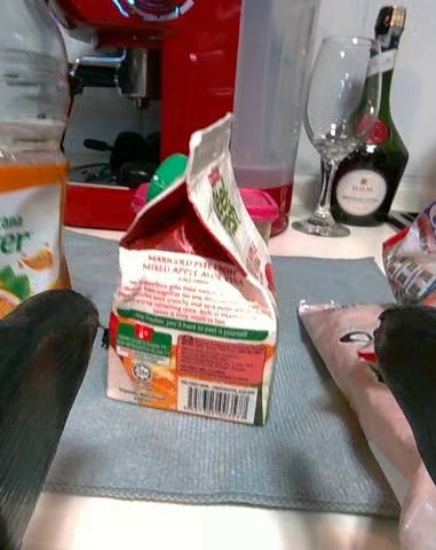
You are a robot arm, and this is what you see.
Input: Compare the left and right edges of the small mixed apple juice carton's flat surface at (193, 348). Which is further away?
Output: left
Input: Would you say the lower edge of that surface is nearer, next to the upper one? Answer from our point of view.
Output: no
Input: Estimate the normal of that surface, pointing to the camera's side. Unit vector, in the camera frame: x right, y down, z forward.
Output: x=-0.13, y=0.32, z=-0.94
